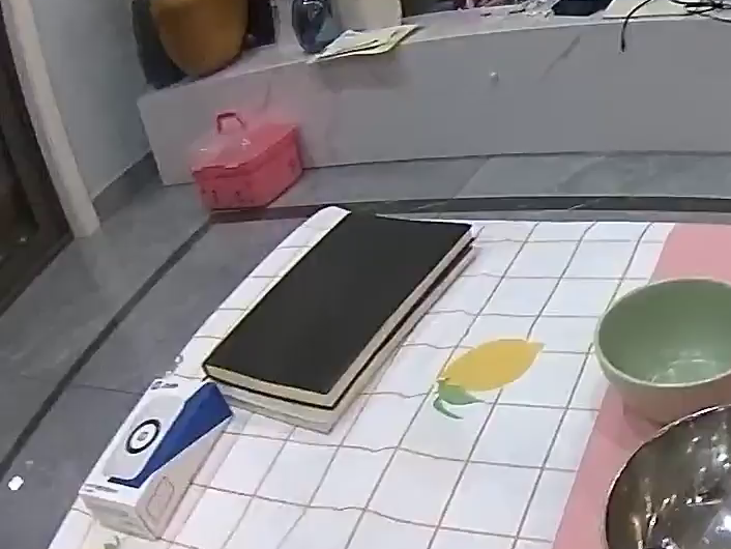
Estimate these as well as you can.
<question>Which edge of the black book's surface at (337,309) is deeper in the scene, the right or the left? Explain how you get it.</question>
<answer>Normal (right, down, forward): [-0.28, -0.82, -0.51]
Result: the left edge</answer>
